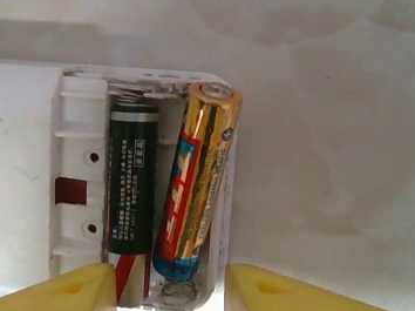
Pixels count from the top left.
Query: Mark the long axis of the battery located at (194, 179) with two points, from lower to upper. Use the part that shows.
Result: (172, 280) and (215, 82)
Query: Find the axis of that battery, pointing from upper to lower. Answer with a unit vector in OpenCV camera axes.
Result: (-0.21, 0.90, 0.38)
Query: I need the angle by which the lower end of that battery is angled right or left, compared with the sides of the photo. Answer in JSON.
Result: {"direction": "left", "degrees": 12}
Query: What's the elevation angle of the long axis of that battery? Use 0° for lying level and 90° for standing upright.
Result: 8°
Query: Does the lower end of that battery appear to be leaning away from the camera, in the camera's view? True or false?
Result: true
